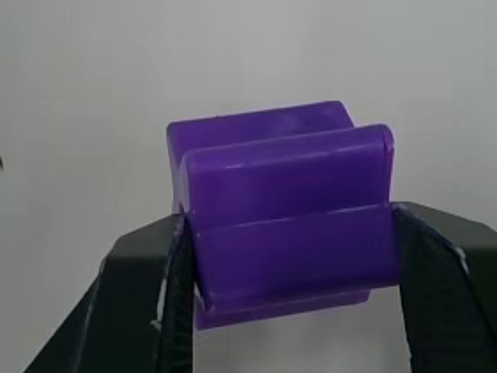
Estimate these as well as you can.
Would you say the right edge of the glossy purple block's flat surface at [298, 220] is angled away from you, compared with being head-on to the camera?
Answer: Yes.
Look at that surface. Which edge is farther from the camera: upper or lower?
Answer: The upper edge.
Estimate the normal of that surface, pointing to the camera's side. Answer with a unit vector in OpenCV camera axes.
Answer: [0.11, -0.38, -0.92]
